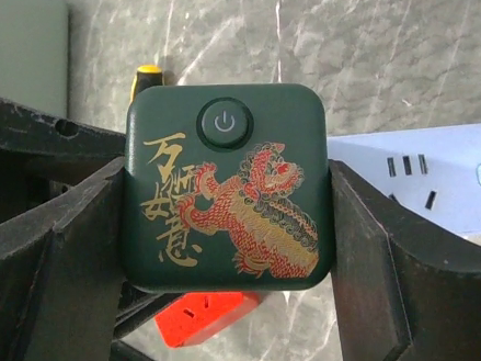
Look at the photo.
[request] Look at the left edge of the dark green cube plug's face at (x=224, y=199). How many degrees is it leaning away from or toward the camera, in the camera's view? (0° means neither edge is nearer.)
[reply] Away by 5 degrees.
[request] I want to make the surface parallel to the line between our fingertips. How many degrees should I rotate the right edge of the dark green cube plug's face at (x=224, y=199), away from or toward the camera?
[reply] Turn it away from the camera by 1 degree.
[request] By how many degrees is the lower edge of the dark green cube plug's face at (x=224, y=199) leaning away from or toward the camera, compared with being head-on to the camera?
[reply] Toward by 6 degrees.
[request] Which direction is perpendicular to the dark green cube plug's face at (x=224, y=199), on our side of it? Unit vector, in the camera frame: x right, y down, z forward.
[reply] (-0.05, -0.14, -0.99)
